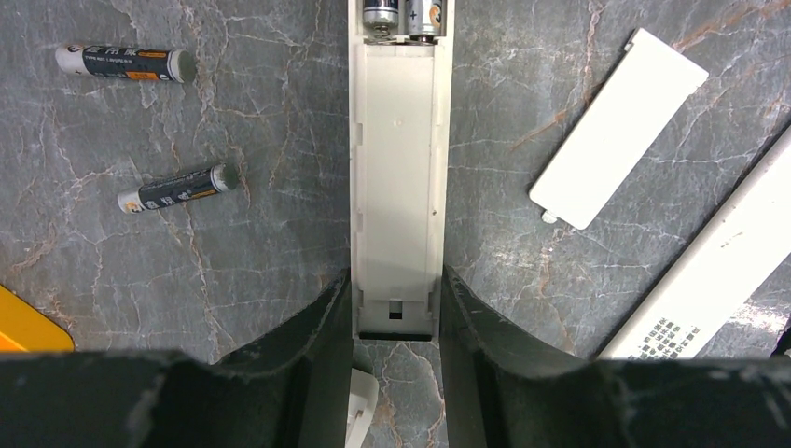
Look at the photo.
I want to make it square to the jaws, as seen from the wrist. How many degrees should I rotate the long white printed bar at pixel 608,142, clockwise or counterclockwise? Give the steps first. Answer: Ends: upper 676,43; lower 551,224
Axis, lower to upper (right, down, forward): x=0.48, y=-0.83, z=-0.27
Fingers: x=0.00, y=-0.77, z=0.64
Result: Turn it 34 degrees counterclockwise.
